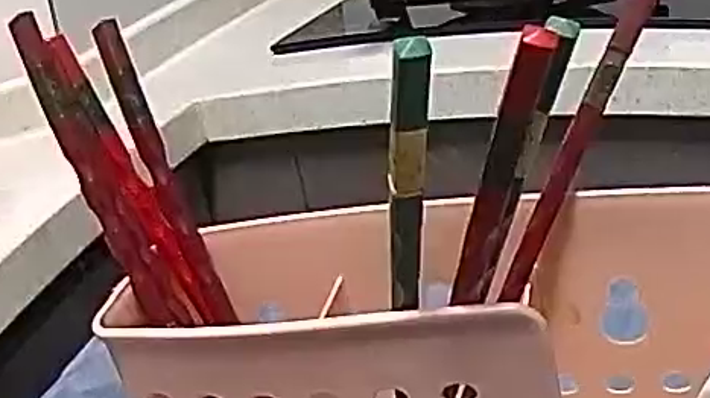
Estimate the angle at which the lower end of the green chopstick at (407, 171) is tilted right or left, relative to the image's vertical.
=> left by 2°
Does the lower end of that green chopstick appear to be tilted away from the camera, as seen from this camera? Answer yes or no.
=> yes
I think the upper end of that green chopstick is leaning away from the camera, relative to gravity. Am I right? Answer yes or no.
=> no
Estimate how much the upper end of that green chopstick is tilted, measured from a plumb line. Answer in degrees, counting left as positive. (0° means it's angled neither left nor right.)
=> -9
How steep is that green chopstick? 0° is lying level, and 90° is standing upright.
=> 66°
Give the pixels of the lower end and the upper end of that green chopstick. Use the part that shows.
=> (405, 309) and (413, 34)
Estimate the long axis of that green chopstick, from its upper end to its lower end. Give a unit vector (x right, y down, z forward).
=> [0.05, 0.69, 0.72]
